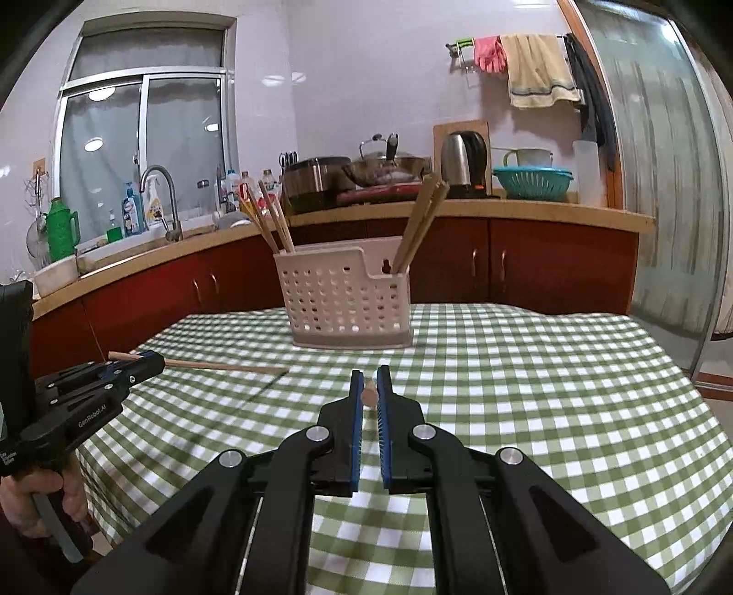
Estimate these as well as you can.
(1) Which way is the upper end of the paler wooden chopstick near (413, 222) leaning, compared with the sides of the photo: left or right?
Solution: Right.
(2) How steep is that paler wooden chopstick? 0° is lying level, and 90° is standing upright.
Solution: 56°.
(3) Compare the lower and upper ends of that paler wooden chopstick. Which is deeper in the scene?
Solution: Lower.
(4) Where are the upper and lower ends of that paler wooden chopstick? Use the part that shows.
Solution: (433, 173) and (393, 272)
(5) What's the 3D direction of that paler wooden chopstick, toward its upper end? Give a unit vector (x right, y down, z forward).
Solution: (0.23, -0.66, -0.72)
